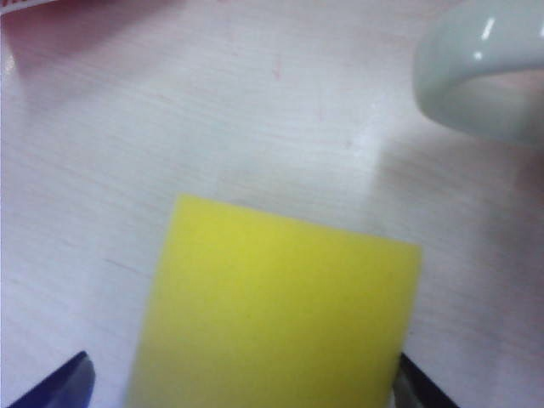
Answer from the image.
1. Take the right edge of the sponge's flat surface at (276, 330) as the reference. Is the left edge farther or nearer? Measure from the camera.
farther
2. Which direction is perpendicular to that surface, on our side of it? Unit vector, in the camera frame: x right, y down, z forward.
(-0.16, -0.16, -0.97)
